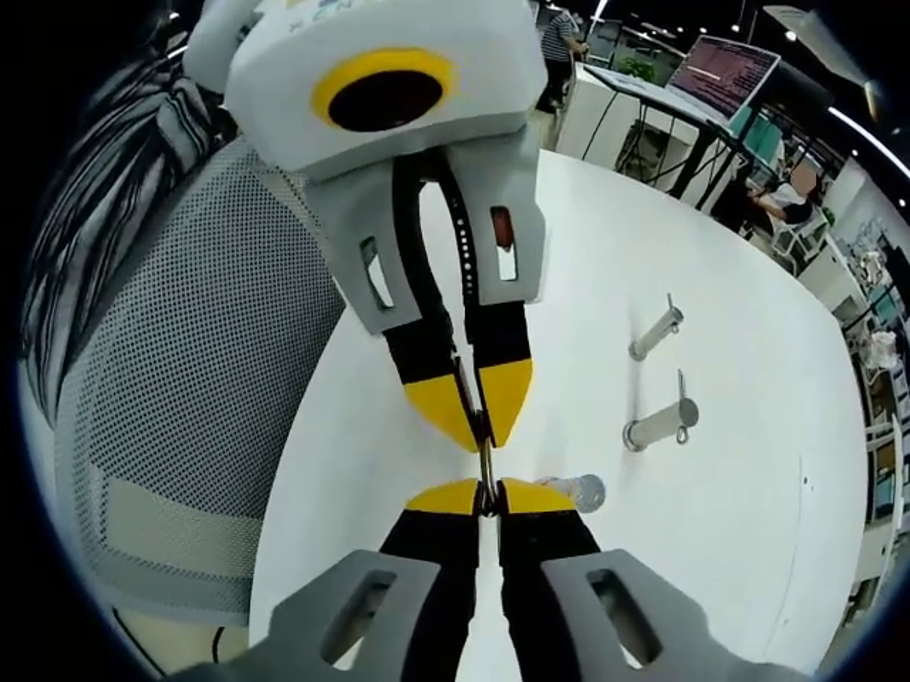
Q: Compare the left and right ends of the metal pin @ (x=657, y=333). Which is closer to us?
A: right
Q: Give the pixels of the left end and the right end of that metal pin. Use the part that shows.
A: (x=631, y=356) and (x=682, y=309)
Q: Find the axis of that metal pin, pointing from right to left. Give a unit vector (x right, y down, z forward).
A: (-0.04, 0.48, 0.88)
